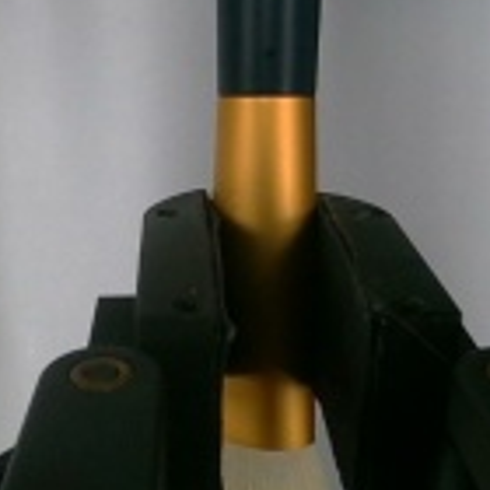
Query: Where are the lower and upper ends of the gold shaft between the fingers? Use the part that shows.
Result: (270, 449) and (265, 97)
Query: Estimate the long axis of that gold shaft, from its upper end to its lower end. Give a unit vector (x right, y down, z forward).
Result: [0.02, 0.98, 0.21]
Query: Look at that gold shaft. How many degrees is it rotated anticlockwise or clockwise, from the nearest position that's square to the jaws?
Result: Anticlockwise by 2°.
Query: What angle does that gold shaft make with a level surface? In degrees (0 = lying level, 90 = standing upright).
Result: 1°.
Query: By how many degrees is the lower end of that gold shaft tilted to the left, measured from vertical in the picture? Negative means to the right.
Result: -1
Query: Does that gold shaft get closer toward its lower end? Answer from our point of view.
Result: No.
